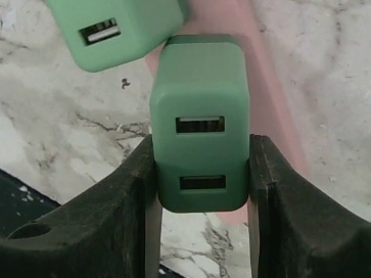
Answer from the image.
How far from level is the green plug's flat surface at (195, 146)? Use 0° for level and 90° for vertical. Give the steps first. Normal (right, down, forward): [-0.06, 0.49, -0.87]
Up: [-0.27, 0.47, -0.84]
Result: 12 deg.
